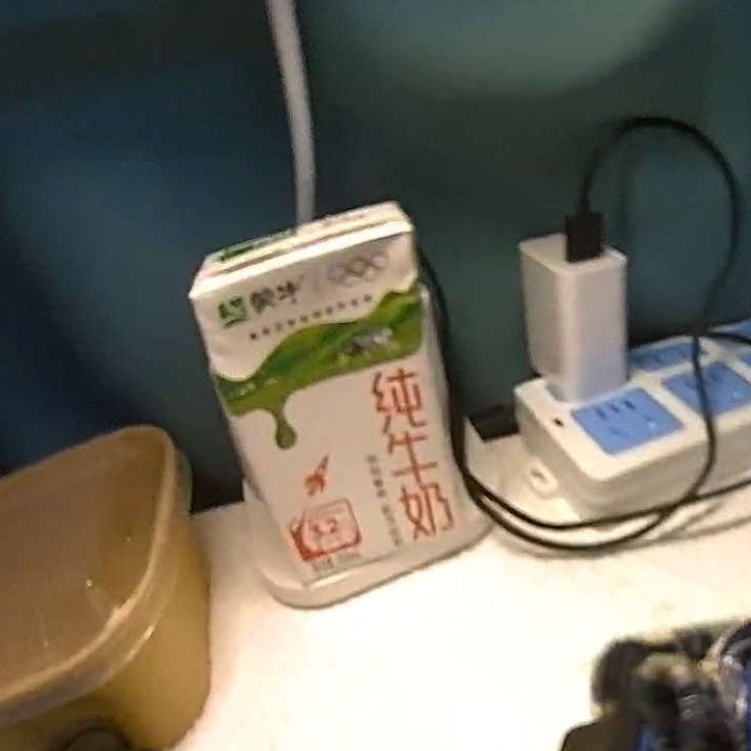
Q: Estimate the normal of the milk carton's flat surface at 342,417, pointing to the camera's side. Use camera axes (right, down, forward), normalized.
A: [0.13, 0.41, -0.90]
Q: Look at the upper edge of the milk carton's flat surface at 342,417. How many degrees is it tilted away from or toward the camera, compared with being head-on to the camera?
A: 28 degrees toward the camera
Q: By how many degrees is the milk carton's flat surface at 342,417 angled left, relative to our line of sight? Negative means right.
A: -6
